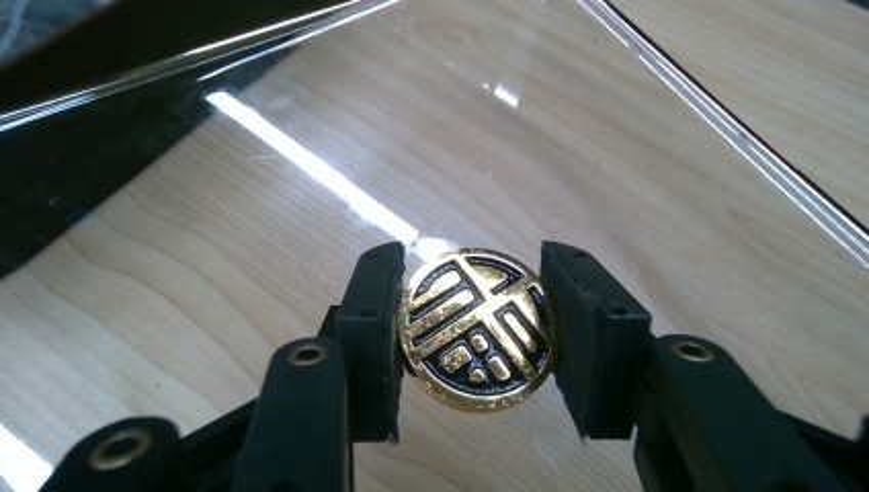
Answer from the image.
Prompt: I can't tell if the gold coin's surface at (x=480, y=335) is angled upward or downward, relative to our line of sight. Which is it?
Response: Upward.

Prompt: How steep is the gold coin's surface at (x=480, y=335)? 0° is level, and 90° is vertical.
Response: 5°.

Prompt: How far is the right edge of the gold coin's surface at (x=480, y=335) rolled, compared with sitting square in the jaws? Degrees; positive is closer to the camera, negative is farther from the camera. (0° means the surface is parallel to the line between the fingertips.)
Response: 1

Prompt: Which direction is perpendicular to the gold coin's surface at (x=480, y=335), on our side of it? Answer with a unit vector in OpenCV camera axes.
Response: (-0.01, -0.44, -0.90)

